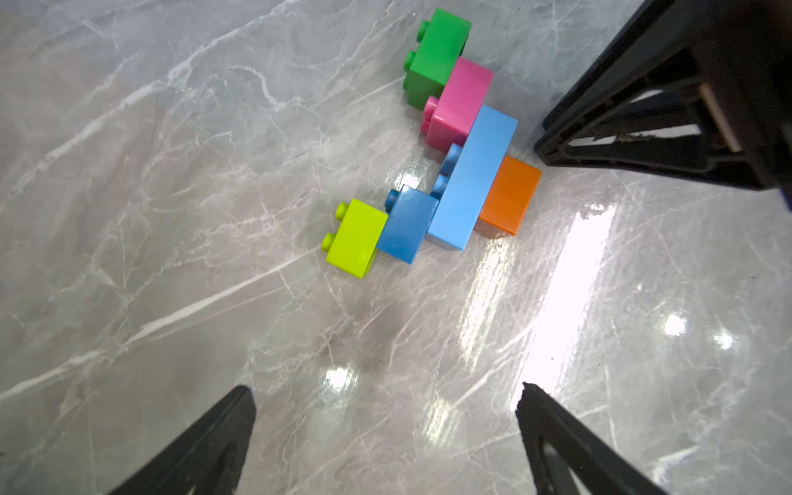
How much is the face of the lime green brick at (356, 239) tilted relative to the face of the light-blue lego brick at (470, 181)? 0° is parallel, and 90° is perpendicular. 2 deg
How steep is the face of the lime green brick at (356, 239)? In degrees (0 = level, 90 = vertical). 1 deg
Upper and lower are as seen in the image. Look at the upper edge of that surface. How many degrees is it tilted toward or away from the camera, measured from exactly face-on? Away from the camera by 3 deg
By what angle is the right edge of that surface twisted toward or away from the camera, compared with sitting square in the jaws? Toward the camera by 1 deg
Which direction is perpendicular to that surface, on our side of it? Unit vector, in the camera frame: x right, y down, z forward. [0.01, -0.02, -1.00]
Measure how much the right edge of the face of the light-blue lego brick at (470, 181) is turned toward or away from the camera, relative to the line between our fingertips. Toward the camera by 3 deg
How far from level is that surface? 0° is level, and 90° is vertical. 1 deg
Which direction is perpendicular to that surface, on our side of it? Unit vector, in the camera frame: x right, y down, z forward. [-0.02, -0.03, -1.00]
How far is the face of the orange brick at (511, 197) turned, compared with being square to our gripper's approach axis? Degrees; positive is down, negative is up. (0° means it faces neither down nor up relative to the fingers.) -28
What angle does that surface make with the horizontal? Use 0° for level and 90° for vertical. 3 deg
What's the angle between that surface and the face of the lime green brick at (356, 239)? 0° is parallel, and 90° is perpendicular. 3 deg
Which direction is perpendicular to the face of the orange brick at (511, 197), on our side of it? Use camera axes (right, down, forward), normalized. [-0.05, -0.01, -1.00]
